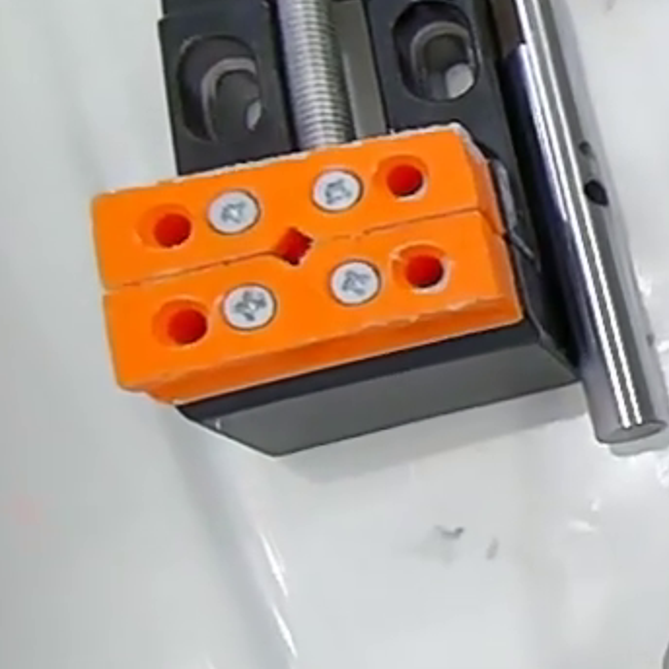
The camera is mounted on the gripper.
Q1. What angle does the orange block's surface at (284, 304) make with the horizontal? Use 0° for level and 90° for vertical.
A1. 1 deg

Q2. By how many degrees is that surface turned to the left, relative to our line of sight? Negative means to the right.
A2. 27

